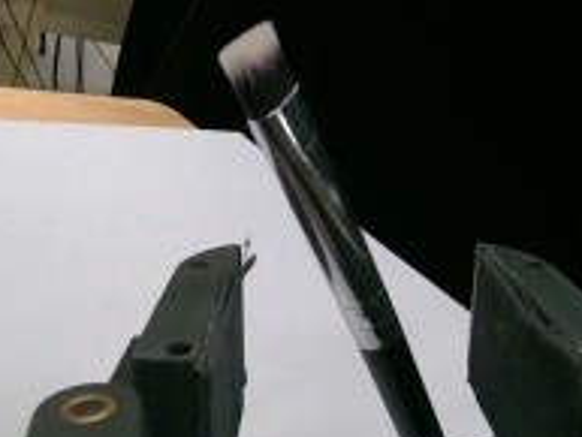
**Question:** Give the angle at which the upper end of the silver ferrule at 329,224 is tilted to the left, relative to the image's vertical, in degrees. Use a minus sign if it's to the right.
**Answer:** 24

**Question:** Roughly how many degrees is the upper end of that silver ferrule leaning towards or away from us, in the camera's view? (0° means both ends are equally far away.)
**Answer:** towards by 29 degrees

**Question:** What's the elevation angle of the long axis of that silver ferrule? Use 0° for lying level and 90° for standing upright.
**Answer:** 43 degrees

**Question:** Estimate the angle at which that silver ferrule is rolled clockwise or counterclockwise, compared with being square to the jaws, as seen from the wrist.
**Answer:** CCW by 23 degrees

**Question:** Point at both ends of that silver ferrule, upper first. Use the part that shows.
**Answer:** 274,101 and 383,347

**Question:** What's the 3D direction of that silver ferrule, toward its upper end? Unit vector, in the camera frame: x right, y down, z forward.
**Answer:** (-0.39, -0.81, -0.43)

